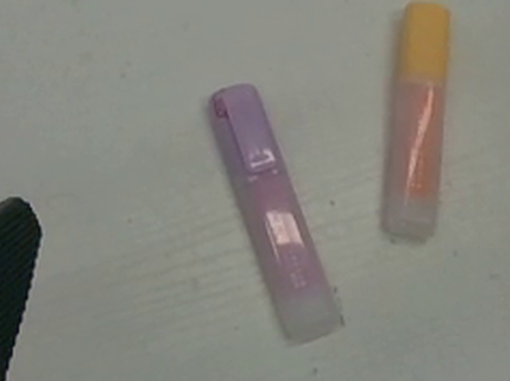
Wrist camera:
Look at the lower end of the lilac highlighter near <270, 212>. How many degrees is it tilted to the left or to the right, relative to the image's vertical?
Right by 19°
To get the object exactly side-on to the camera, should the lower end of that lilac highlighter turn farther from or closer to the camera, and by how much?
Turn it farther from the camera by 7°
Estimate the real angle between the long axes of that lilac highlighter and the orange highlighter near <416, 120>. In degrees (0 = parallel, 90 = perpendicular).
26°
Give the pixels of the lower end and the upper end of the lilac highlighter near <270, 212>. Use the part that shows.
<315, 339> and <227, 88>
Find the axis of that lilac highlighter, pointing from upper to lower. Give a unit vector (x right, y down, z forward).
x=0.33, y=0.93, z=-0.15
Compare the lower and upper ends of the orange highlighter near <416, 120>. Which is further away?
Upper
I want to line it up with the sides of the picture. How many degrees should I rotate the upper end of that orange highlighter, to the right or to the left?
Turn it left by 4°
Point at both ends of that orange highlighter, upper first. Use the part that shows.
<424, 3> and <409, 237>
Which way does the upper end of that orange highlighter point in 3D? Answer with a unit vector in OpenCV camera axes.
x=0.12, y=-0.97, z=0.23
